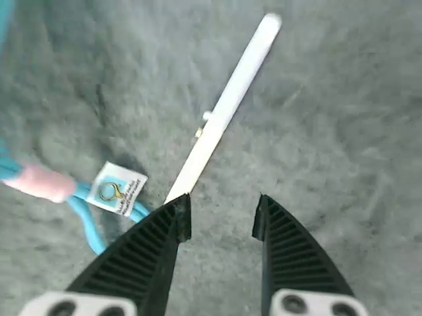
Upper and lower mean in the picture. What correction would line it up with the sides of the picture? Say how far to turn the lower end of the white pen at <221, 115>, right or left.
turn it right by 29 degrees
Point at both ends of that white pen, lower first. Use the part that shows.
<171, 206> and <277, 14>
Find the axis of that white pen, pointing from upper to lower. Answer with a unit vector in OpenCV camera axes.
[-0.48, 0.85, 0.22]
